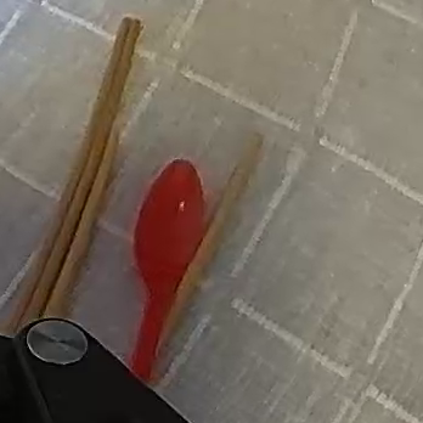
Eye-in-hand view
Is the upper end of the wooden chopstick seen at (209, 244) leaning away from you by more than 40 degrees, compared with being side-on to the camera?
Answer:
no
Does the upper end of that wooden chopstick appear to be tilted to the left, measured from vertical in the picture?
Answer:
no
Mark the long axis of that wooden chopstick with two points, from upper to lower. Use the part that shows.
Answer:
(256, 132) and (152, 352)
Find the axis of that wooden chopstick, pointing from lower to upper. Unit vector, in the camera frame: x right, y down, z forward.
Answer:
(0.37, -0.83, 0.41)
